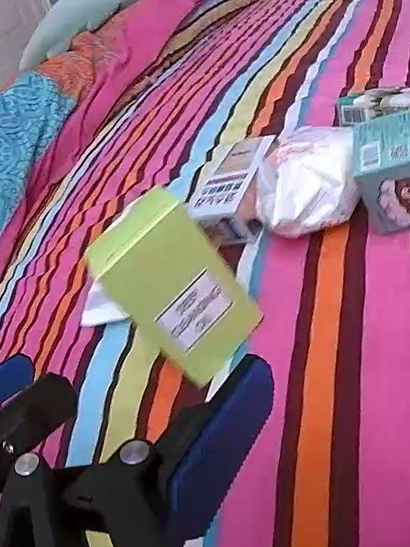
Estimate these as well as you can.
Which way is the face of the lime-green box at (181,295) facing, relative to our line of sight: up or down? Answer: Down.
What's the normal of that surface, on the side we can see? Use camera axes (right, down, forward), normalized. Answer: [0.32, 0.27, -0.91]
